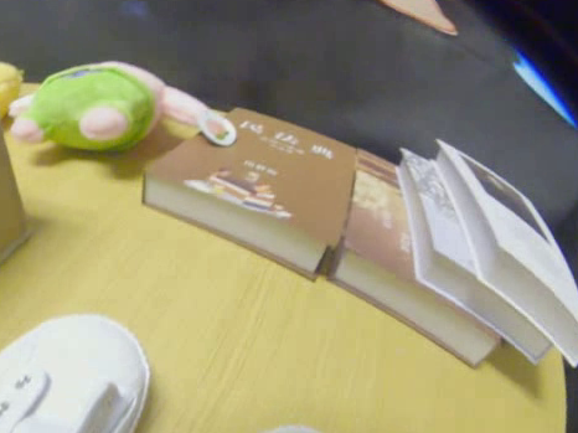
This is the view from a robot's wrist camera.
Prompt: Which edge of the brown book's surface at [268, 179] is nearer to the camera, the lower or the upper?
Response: The lower edge

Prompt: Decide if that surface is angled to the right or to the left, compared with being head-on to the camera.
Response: Right

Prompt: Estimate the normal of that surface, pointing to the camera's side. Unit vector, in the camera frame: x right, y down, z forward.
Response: (0.30, -0.79, -0.53)

